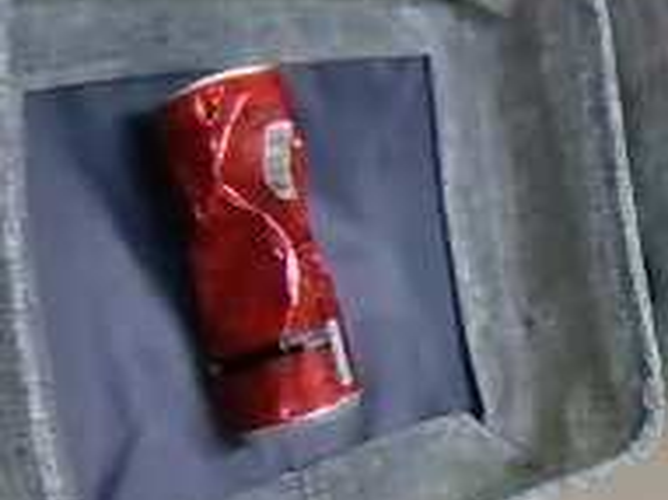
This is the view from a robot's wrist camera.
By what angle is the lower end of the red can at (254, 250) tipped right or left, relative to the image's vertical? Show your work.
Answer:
Ends: lower (294, 426); upper (224, 72)
Result: 11 deg right
